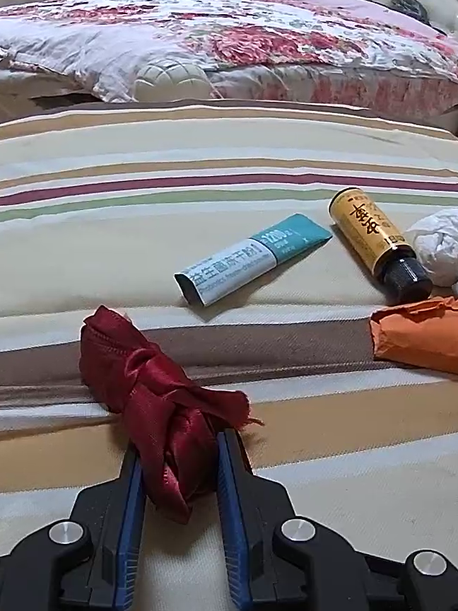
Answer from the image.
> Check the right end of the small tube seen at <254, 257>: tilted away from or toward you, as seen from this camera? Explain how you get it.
Ends: right <323, 219>; left <184, 296>
Axis, left to right (right, down, forward): (0.64, -0.41, 0.65)
Result: Away
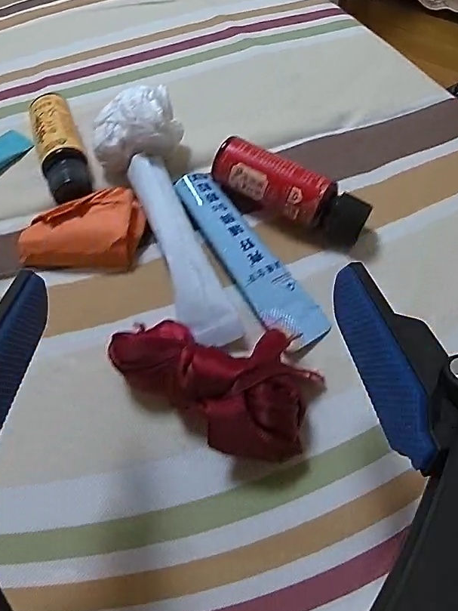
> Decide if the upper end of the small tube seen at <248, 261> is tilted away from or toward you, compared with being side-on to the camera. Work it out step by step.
Ends: upper <185, 175>; lower <312, 345>
Axis, lower to upper (right, down, forward): (-0.55, -0.80, 0.24)
Result: Away
